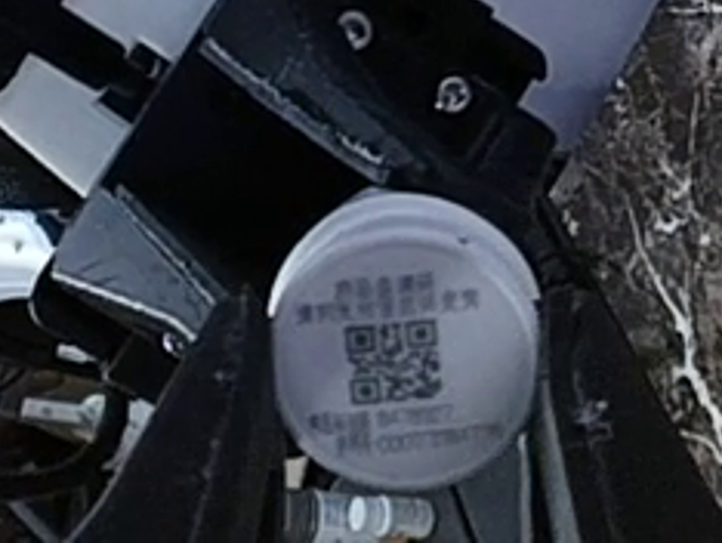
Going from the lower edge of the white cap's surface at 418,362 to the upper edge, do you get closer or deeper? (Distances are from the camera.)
closer
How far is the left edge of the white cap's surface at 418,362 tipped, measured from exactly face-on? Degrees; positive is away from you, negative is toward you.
-4
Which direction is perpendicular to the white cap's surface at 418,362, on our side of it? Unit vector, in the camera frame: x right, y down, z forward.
[0.00, 0.39, -0.92]
